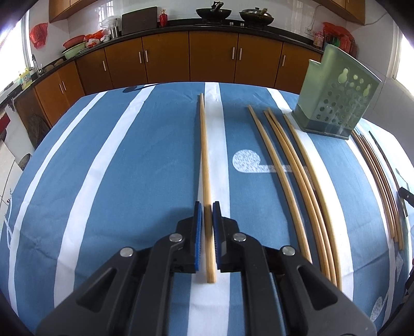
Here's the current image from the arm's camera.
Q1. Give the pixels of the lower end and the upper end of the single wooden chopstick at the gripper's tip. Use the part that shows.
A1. x=211, y=283 and x=201, y=93

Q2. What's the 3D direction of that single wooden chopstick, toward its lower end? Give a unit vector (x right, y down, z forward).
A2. [0.05, 0.77, -0.63]

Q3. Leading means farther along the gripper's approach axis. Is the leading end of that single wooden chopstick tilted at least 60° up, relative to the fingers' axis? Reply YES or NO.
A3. NO

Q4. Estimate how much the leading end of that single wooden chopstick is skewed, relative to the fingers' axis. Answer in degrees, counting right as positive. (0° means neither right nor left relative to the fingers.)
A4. -3

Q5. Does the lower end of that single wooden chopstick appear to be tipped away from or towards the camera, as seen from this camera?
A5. towards

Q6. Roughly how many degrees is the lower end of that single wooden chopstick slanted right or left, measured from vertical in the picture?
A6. 3° right

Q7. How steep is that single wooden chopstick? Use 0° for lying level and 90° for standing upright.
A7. 1°

